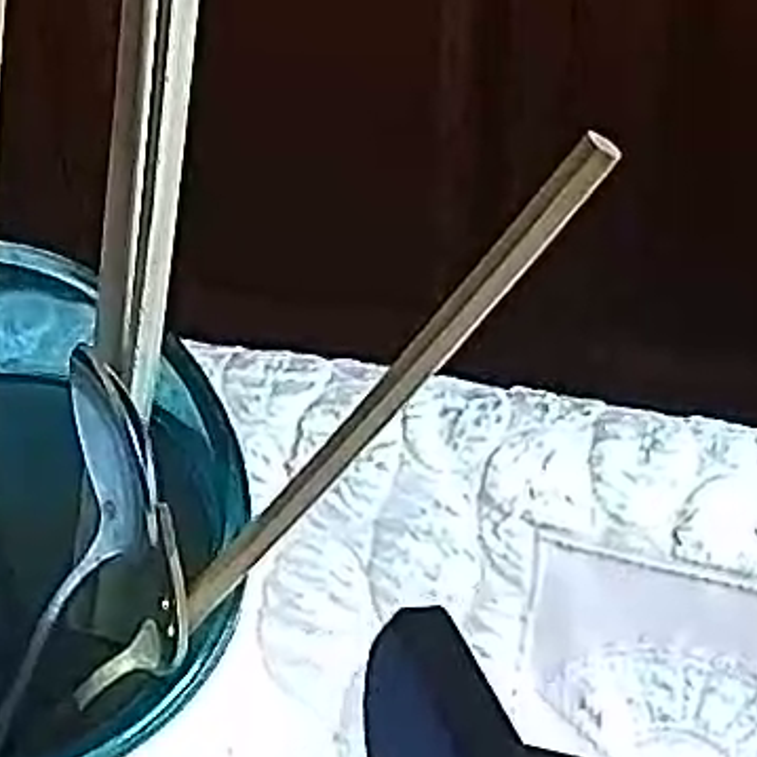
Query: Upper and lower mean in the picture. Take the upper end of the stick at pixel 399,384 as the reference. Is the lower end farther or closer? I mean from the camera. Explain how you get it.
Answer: Ends: lower 180,621; upper 607,140
Axis, upper to lower (right, down, forward): (-0.60, 0.67, 0.43)
Result: Farther
